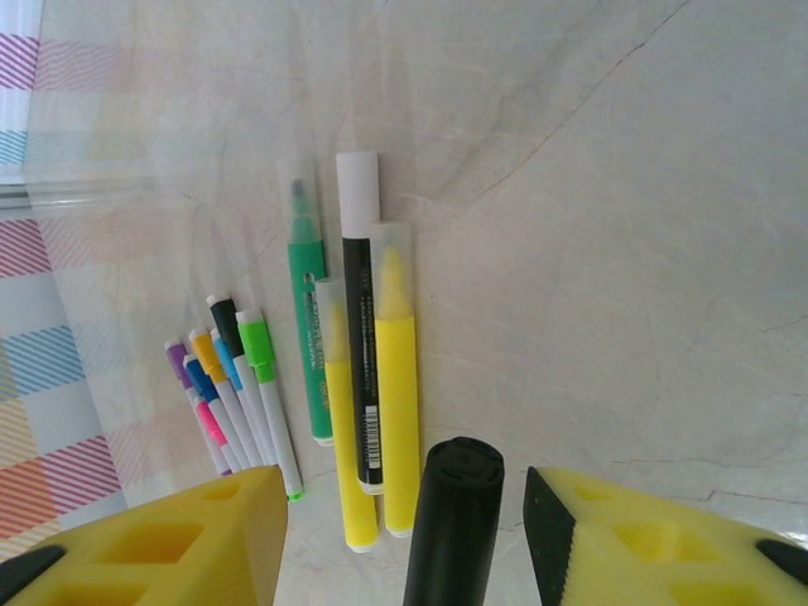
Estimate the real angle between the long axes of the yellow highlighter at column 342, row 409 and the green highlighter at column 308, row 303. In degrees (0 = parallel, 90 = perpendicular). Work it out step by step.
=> Ends: upper column 327, row 279; lower column 359, row 552
Axis, lower to upper (right, down, forward): (-0.08, -0.98, -0.19)
Other ends: upper column 297, row 159; lower column 320, row 446
Other axis, lower to upper: (-0.04, -0.98, -0.18)
Result: 2°
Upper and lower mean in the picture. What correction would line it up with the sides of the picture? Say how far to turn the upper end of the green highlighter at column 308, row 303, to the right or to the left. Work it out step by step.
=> Ends: upper column 297, row 159; lower column 320, row 446
Result: turn it 5° right
